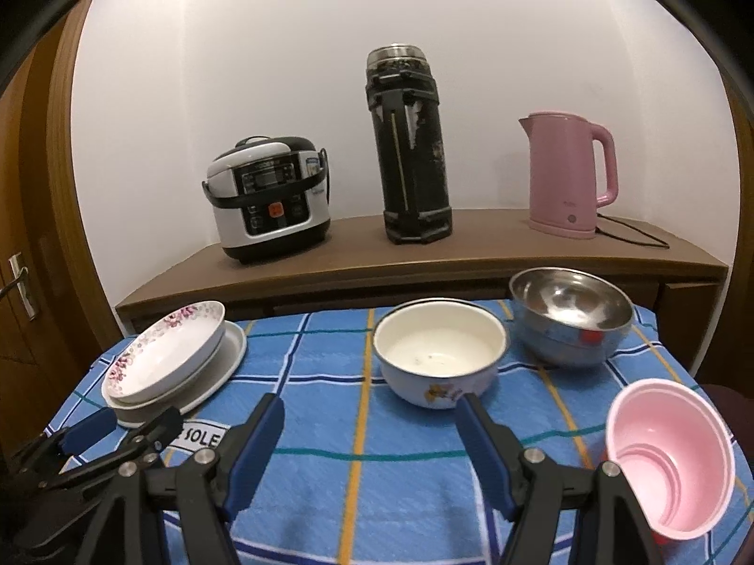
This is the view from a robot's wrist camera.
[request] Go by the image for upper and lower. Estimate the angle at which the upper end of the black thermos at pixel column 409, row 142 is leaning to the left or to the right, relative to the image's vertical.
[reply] 10 degrees to the left
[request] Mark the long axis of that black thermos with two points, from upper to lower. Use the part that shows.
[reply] column 389, row 44 and column 424, row 243
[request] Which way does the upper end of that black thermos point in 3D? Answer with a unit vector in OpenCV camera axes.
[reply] [-0.16, -0.91, -0.39]
